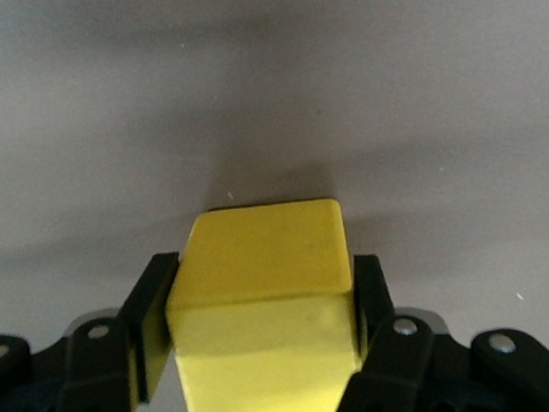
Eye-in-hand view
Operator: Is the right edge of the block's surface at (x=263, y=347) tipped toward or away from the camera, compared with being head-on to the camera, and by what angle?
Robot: 6° toward the camera.
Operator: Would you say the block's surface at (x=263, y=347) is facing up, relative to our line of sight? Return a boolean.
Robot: False
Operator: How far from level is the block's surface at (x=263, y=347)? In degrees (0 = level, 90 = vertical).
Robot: 1°.
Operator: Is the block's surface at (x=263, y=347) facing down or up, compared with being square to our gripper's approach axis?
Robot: Down.
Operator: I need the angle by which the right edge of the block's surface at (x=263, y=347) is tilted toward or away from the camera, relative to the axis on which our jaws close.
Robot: 2° toward the camera.
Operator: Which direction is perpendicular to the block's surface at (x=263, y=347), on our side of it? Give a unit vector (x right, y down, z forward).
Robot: (-0.06, 0.47, -0.88)
